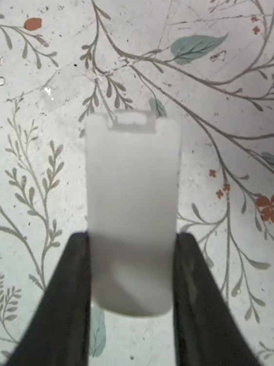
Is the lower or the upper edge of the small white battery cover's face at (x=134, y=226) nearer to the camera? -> Upper
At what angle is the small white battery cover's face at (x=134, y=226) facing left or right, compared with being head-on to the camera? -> 1° left
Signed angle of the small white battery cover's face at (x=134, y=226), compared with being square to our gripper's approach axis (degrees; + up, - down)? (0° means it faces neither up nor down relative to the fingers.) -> 22
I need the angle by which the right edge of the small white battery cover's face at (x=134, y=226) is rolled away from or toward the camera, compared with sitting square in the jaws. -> 1° toward
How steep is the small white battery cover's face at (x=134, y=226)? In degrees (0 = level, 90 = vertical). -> 12°
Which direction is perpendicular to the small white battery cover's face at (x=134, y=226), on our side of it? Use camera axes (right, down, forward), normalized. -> (0.00, 0.40, -0.92)
